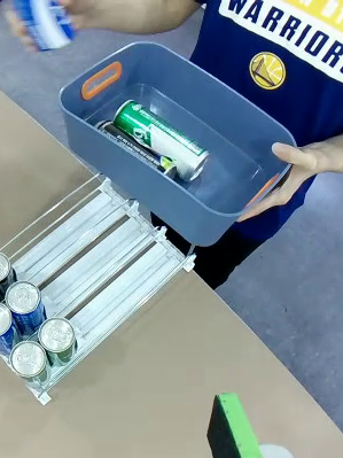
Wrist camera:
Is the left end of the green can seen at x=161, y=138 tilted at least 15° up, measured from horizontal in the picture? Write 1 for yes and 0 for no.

1

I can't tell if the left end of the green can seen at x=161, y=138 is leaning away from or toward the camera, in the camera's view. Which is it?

Away.

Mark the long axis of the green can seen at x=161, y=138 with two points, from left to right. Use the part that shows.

x=118, y=109 and x=204, y=168

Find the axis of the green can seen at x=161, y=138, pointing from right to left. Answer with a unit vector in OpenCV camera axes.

(-0.79, -0.61, 0.10)

